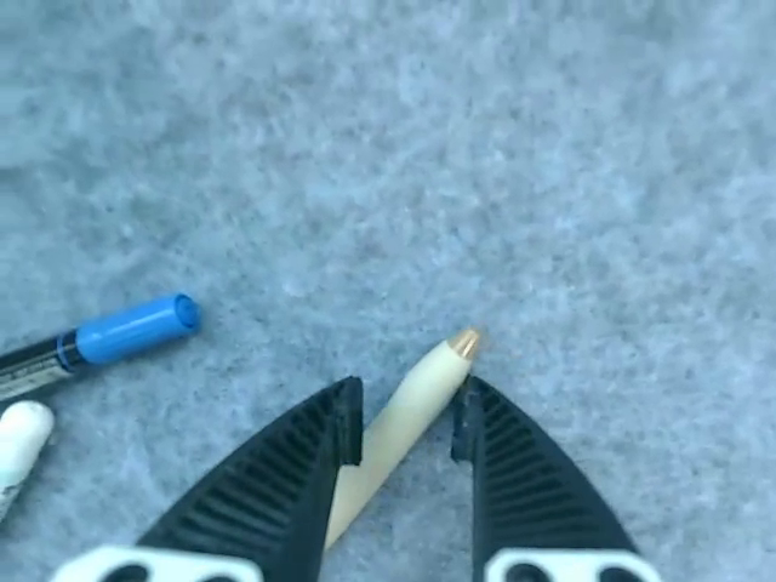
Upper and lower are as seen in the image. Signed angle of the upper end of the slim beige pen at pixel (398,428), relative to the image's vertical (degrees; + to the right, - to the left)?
36
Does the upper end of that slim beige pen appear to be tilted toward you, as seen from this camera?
yes
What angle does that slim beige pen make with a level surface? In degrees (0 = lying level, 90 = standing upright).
11 deg
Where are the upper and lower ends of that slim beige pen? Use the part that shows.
(471,327) and (318,540)
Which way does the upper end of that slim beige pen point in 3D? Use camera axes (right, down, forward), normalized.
(0.57, -0.82, -0.11)
